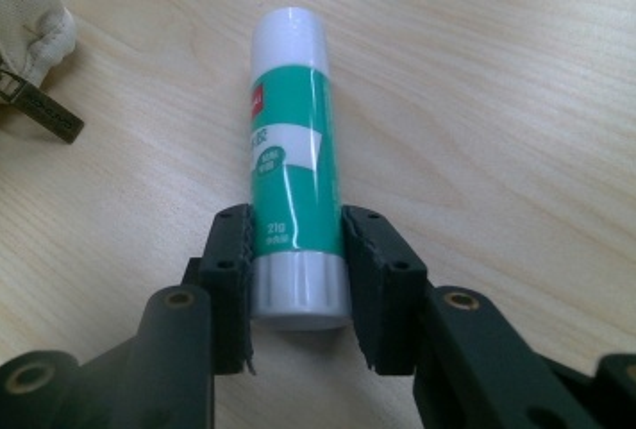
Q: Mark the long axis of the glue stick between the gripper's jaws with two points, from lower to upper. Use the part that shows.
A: [304, 330] and [288, 8]
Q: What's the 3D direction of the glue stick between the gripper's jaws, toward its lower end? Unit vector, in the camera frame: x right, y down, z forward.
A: (0.06, 0.93, -0.37)
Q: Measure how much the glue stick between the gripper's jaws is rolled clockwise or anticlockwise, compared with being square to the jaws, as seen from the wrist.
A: anticlockwise by 1 degree
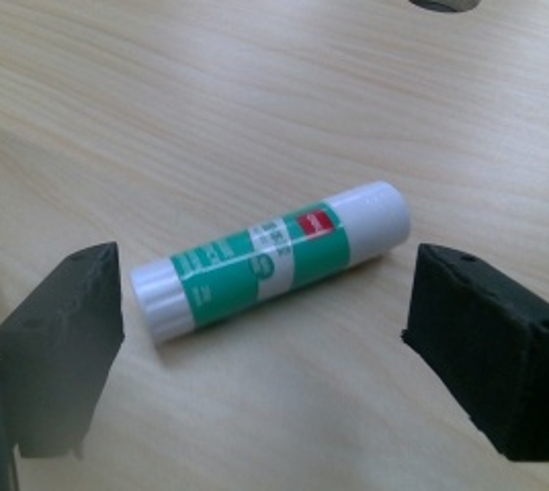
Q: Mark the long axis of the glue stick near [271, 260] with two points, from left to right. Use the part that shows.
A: [141, 312] and [406, 206]
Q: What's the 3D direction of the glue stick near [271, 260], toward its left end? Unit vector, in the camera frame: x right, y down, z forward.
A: (-0.88, 0.35, -0.31)
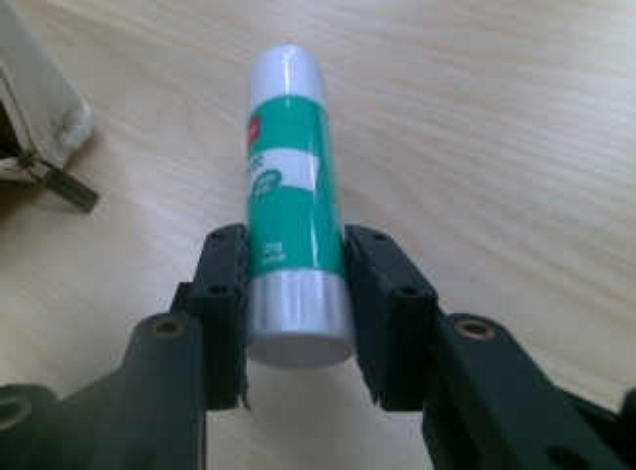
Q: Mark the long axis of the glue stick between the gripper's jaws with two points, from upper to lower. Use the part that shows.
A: [290, 45] and [299, 367]
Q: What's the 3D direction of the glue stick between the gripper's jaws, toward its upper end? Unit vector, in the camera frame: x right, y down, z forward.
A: (-0.05, -0.85, 0.53)
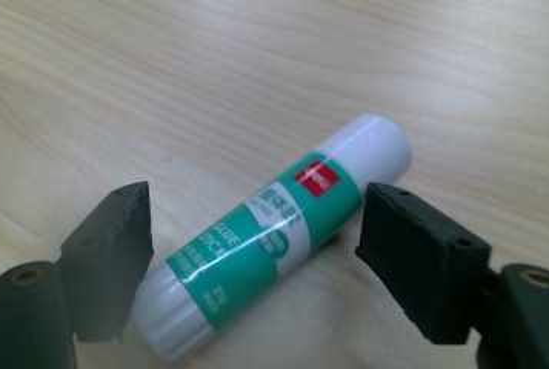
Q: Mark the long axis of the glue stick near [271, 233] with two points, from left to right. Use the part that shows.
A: [147, 341] and [395, 124]
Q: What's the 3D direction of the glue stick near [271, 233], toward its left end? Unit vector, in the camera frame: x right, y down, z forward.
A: (-0.72, 0.61, -0.34)
